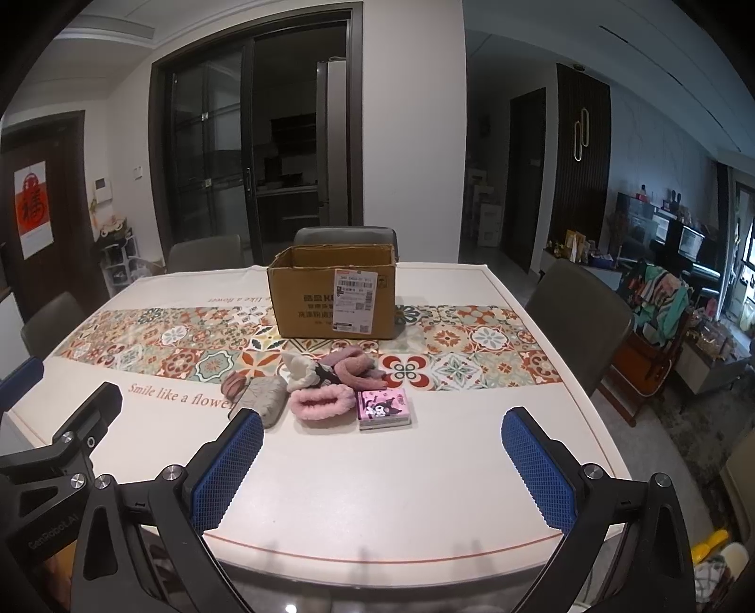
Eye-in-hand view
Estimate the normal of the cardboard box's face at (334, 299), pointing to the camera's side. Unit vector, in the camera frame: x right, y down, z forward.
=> [-0.04, 0.48, -0.88]
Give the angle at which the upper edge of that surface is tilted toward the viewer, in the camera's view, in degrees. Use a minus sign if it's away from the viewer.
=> 28
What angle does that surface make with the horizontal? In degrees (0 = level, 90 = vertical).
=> 90°
